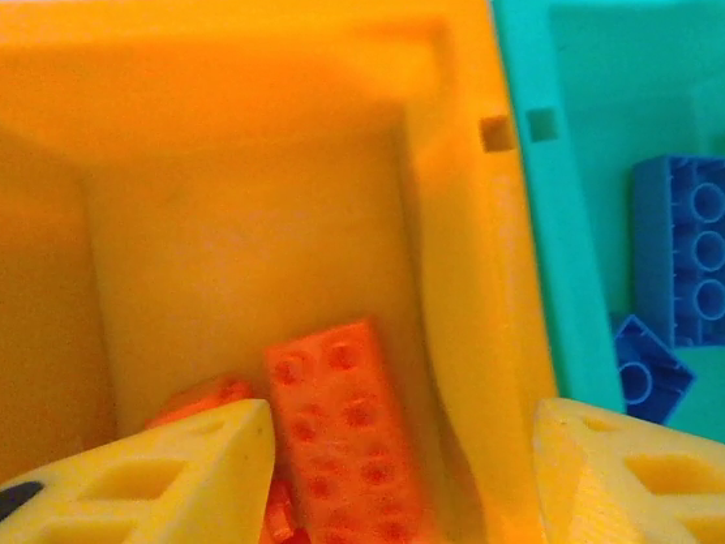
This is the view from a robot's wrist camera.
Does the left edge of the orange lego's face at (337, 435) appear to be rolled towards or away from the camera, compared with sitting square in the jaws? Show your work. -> Normal (right, down, forward): [0.11, -0.02, -0.99]
Line between the fingertips: [1.00, -0.01, -0.07]
Result: Towards the camera.
